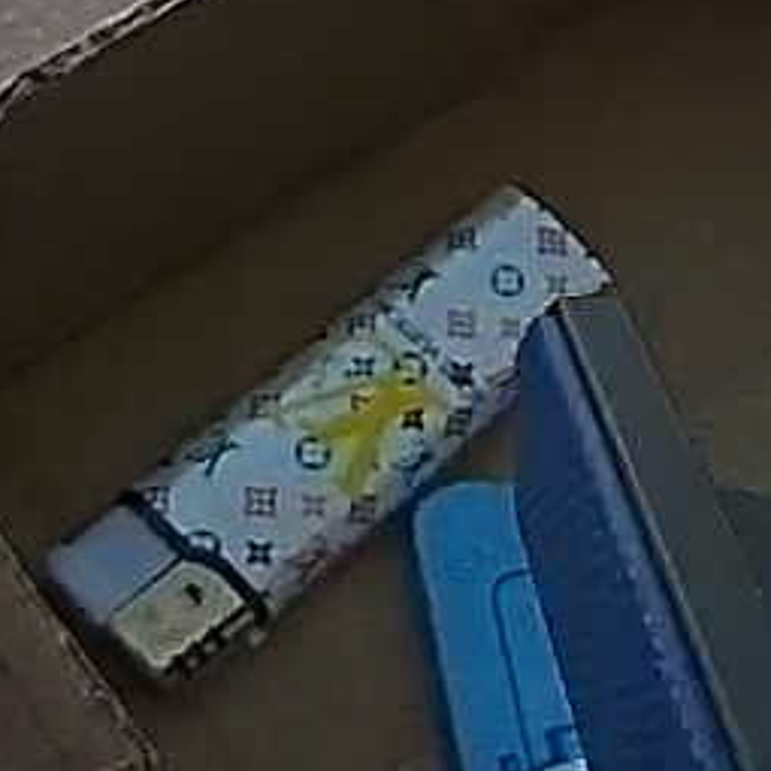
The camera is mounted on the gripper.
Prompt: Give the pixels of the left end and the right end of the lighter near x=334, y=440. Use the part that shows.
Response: x=96, y=649 and x=565, y=222

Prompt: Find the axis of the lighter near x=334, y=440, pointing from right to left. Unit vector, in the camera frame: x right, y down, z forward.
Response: (-0.68, 0.64, -0.36)

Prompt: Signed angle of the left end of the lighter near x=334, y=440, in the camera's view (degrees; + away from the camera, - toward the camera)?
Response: -20

